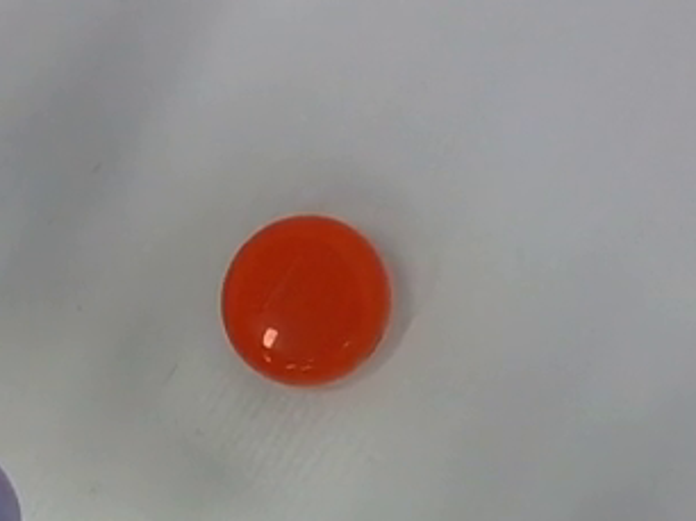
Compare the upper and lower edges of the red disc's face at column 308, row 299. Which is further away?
the upper edge
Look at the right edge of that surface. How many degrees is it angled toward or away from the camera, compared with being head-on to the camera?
11 deg toward the camera
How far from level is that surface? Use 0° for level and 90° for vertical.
1 deg
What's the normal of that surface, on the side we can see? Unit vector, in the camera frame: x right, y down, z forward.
[-0.15, -0.25, -0.96]
